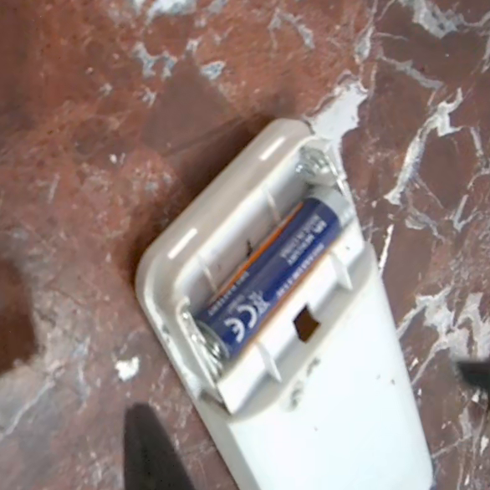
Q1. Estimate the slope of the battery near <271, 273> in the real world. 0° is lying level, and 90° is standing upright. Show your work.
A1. Ends: upper <335, 197>; lower <208, 347>
Axis, lower to upper (right, down, forward): (0.62, -0.67, 0.41)
Up: (0.73, 0.32, -0.60)
Result: 0°

